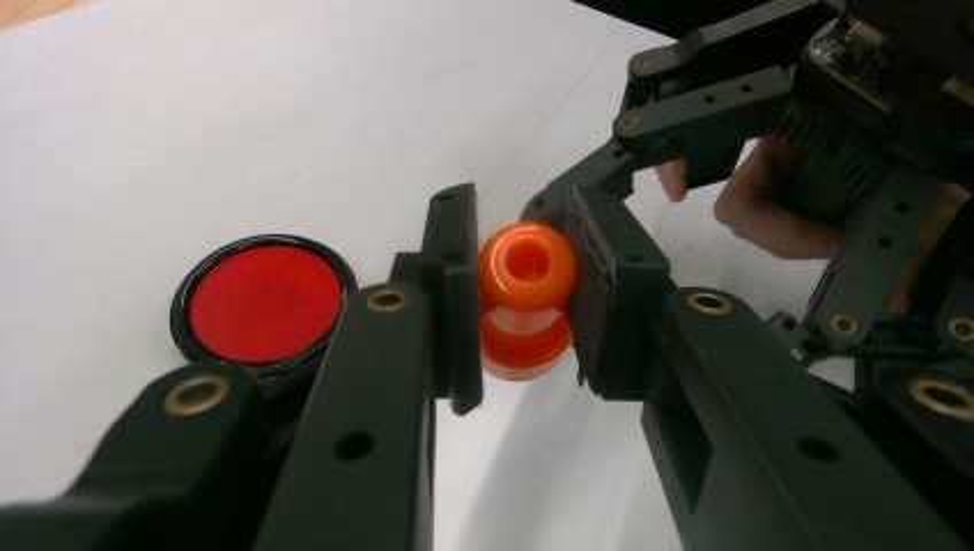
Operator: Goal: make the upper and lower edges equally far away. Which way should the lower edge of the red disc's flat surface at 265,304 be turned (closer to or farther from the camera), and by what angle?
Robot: Turn it 35° farther from the camera
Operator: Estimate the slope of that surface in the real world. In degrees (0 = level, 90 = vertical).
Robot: 1°
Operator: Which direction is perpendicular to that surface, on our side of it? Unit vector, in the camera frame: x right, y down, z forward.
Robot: [0.15, -0.61, -0.78]
